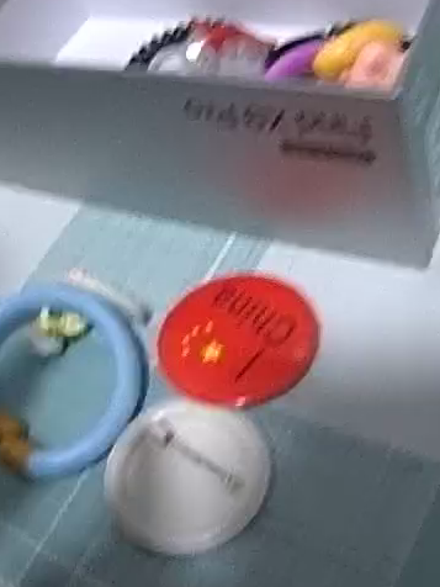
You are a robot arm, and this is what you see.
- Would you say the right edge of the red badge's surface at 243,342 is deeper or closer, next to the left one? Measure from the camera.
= Closer
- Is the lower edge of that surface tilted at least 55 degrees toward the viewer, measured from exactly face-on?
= No
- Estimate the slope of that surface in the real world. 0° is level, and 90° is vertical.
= 5 degrees
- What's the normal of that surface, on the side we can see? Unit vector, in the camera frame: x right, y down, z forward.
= [-0.23, -0.61, -0.76]
